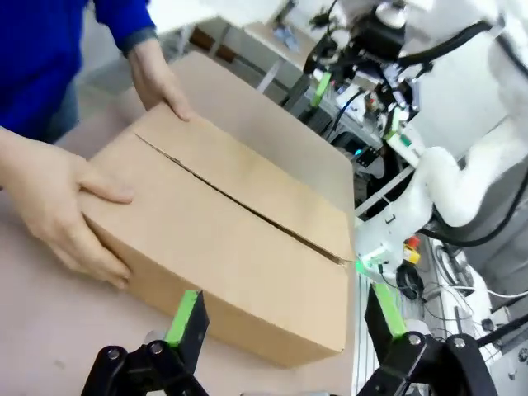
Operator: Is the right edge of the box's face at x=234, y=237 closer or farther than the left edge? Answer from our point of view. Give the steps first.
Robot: Normal (right, down, forward): (0.54, -0.56, -0.63)
Result: Farther
